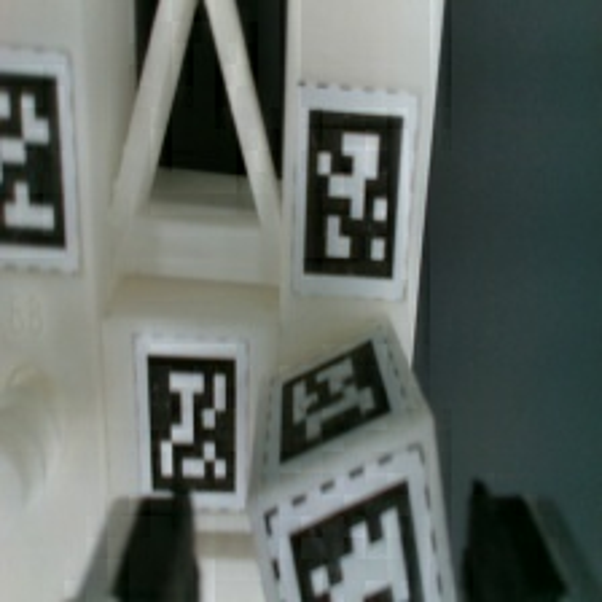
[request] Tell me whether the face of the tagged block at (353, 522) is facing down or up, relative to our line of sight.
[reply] Down
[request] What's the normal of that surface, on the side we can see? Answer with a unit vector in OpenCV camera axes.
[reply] [0.02, 0.27, -0.96]
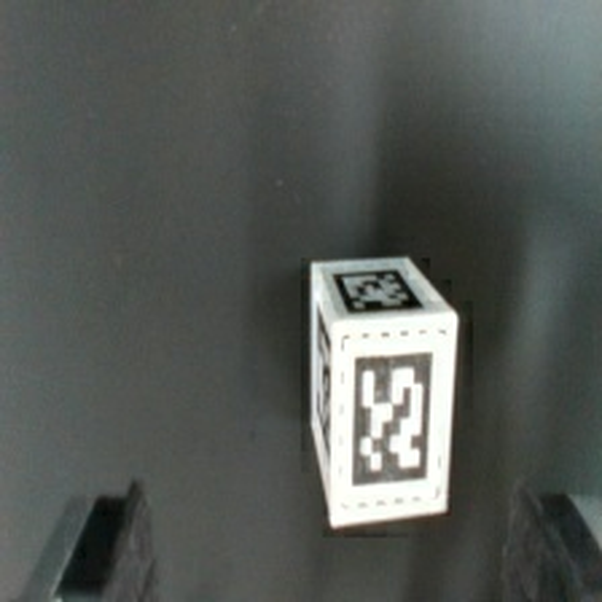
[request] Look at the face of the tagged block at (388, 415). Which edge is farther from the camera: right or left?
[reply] Right
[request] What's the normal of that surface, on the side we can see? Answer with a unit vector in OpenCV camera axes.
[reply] [0.12, 0.31, -0.94]
